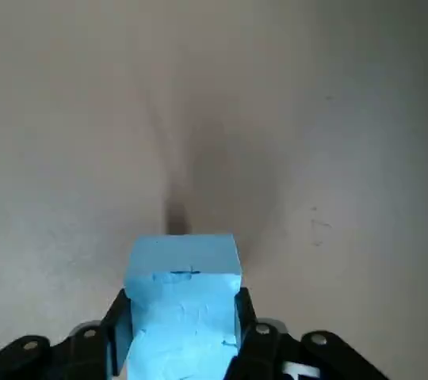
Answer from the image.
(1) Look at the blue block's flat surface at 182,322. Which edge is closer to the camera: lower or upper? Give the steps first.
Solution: Normal (right, down, forward): (0.04, 0.11, -0.99)
Result: upper
